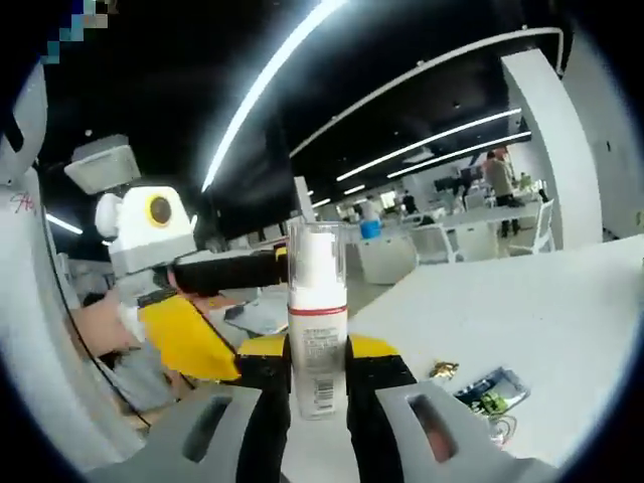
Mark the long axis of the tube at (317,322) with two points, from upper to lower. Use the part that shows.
(315,223) and (320,419)
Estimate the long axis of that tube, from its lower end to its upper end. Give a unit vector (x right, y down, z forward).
[-0.02, -1.00, -0.03]
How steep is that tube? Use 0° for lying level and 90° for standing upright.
76°
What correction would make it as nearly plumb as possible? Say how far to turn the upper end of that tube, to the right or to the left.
Turn it left by 14°
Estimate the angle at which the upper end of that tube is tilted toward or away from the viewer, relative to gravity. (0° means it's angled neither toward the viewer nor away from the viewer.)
0°
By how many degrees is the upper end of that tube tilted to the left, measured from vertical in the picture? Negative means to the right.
2
